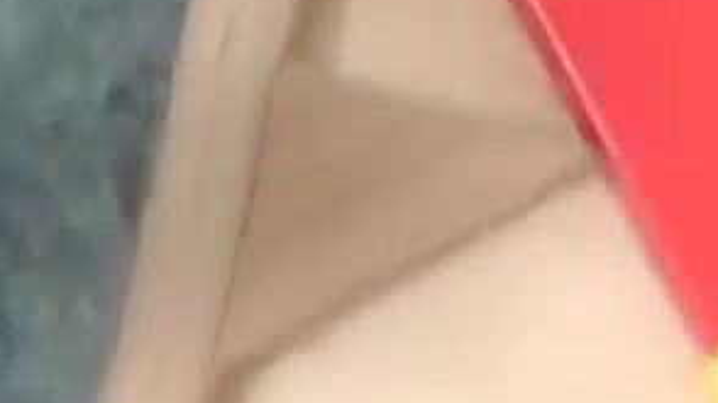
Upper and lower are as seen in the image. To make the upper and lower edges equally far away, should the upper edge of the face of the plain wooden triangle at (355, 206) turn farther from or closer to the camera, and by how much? Turn it closer to the camera by 6°
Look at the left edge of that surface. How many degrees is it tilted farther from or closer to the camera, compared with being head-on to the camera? Closer to the camera by 1°
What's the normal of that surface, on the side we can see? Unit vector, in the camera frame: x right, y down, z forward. x=0.01, y=-0.11, z=-0.99
